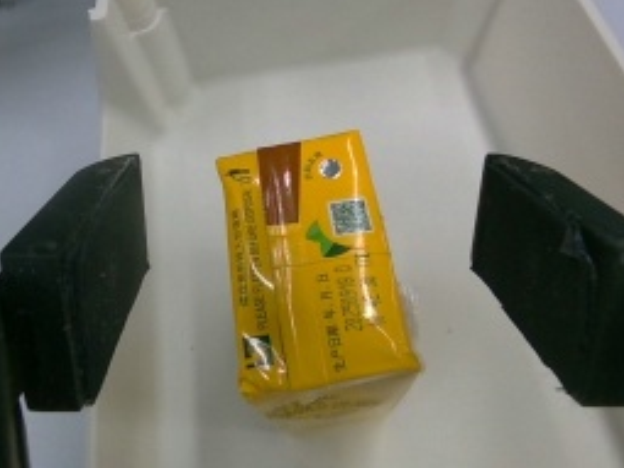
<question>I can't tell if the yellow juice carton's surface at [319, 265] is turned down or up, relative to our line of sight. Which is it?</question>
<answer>up</answer>
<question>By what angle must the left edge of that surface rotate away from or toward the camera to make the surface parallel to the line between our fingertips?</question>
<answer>turn it 7° toward the camera</answer>
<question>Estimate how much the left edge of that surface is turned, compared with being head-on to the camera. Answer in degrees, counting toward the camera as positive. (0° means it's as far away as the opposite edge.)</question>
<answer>-3</answer>
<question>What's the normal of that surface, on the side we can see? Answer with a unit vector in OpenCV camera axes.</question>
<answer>x=-0.06, y=-0.38, z=-0.92</answer>
